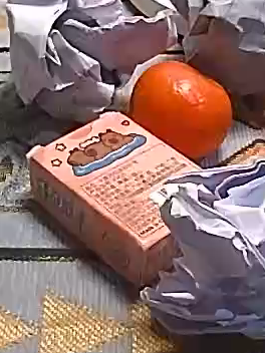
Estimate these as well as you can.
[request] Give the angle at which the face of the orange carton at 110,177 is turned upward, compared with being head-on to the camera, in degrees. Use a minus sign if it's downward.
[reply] 48
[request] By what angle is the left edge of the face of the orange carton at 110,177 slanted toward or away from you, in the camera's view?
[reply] 1° toward
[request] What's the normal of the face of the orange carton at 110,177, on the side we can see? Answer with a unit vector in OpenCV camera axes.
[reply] x=0.04, y=-0.75, z=-0.66
